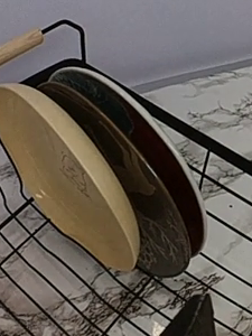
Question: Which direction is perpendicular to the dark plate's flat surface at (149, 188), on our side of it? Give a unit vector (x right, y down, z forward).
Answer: [-0.69, 0.57, -0.46]

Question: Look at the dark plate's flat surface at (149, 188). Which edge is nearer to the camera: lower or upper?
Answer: Upper.

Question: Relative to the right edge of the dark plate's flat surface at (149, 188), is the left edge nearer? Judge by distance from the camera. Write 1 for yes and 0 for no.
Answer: 0

